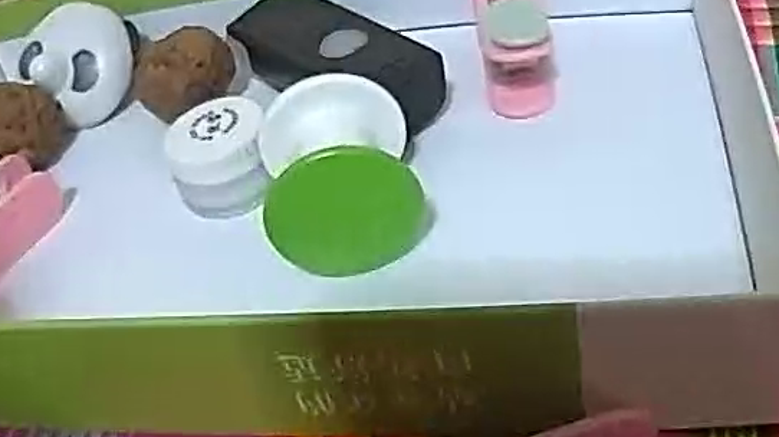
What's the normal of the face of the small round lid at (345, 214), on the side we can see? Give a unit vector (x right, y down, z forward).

(0.16, 0.53, -0.83)

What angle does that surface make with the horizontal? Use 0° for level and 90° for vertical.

82 degrees.

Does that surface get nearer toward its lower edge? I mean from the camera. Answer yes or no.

No.

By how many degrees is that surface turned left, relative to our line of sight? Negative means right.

-8

